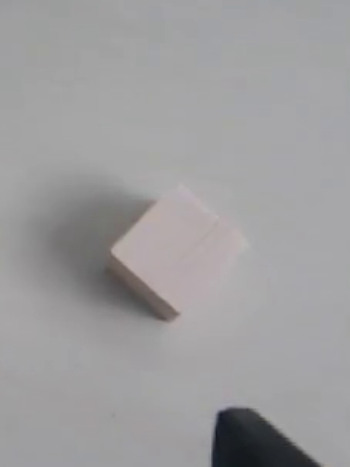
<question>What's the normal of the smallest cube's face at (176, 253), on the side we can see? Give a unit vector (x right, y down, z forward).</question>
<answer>[0.12, -0.25, -0.96]</answer>
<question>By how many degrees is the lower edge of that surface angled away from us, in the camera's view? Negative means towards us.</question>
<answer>-13</answer>
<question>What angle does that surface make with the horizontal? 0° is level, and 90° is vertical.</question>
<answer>2°</answer>
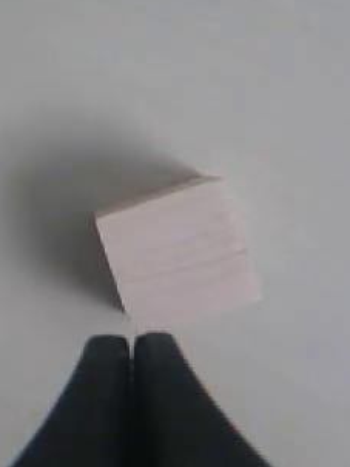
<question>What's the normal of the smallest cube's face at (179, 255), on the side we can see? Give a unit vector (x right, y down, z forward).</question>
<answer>[0.07, 0.04, -1.00]</answer>
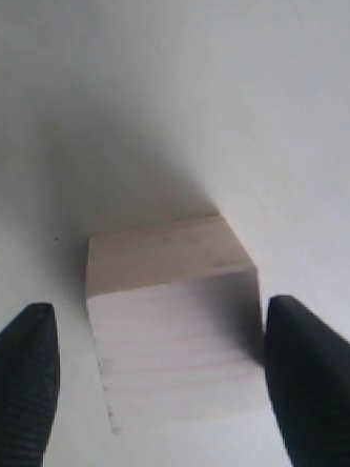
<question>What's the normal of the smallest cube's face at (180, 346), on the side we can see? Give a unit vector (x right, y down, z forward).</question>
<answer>[0.13, 0.32, -0.94]</answer>
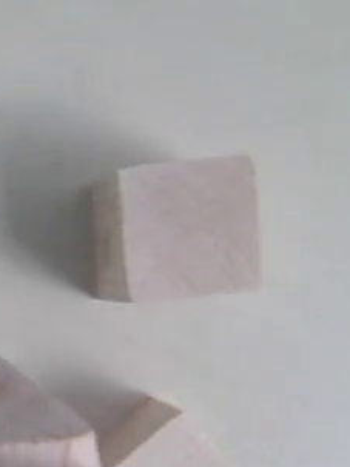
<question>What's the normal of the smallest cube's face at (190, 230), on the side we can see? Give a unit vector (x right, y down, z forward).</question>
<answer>[0.29, -0.04, -0.96]</answer>
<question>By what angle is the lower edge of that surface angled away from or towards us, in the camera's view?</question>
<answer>towards by 3°</answer>
